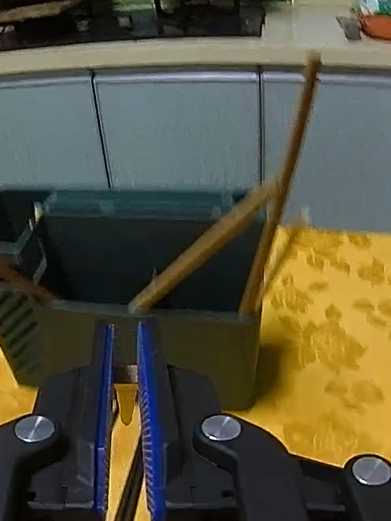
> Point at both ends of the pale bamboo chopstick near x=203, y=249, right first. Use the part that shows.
x=274, y=184 and x=131, y=312
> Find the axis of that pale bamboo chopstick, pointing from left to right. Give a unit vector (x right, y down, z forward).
(0.52, -0.46, -0.72)
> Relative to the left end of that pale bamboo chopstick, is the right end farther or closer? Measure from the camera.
Closer.
